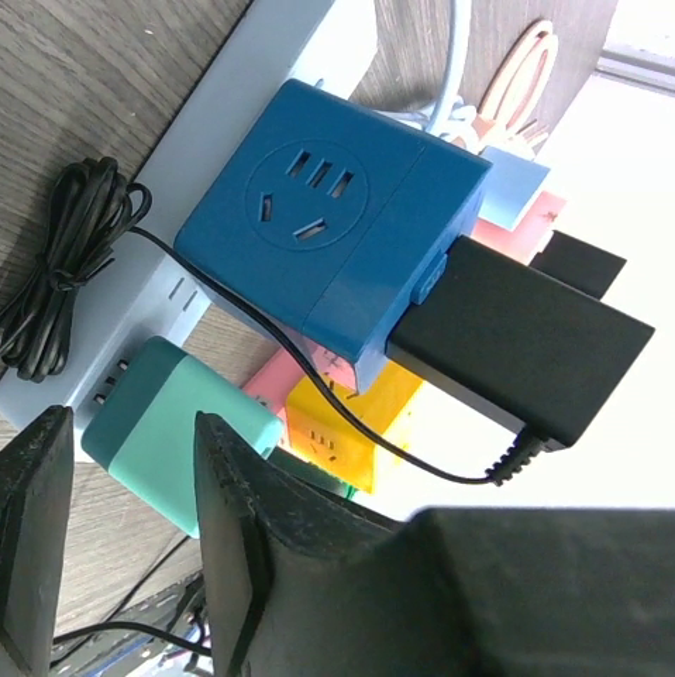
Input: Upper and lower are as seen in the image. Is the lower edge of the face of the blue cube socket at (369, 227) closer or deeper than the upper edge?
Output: Closer.
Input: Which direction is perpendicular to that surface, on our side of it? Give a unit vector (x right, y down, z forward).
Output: x=-0.09, y=-0.20, z=-0.98
